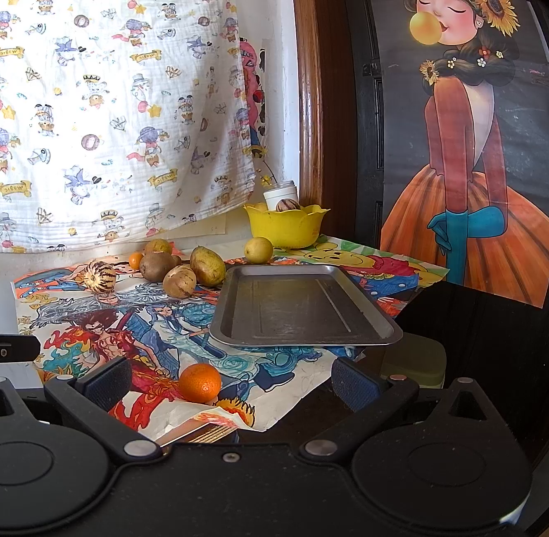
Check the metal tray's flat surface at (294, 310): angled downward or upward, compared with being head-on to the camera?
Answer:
Up
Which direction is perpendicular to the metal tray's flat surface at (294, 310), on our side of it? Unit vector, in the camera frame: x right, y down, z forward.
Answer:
[0.01, -0.96, -0.26]
